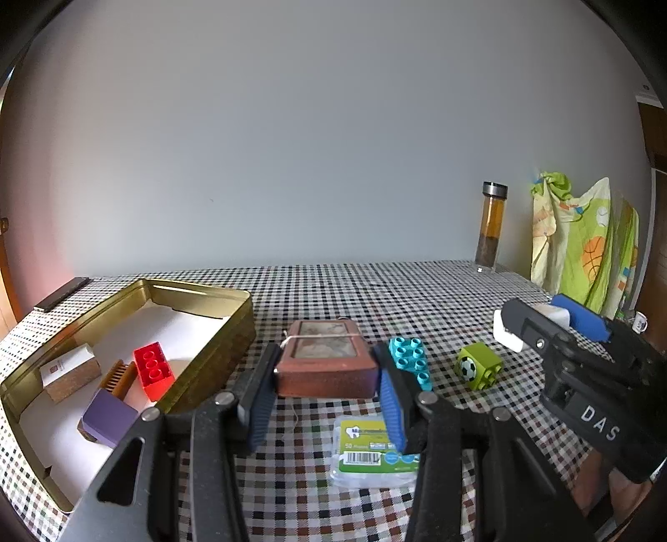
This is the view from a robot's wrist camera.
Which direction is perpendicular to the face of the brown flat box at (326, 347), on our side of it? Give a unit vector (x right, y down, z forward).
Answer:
(-0.01, -0.98, -0.18)
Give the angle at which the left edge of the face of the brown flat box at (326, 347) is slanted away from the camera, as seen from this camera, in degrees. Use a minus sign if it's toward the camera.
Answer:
2
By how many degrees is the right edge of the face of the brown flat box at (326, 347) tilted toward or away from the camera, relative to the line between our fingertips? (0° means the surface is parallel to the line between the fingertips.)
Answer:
1 degree toward the camera
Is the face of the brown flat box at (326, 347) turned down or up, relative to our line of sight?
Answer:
Up
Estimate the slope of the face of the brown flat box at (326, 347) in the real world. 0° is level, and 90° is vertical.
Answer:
11 degrees
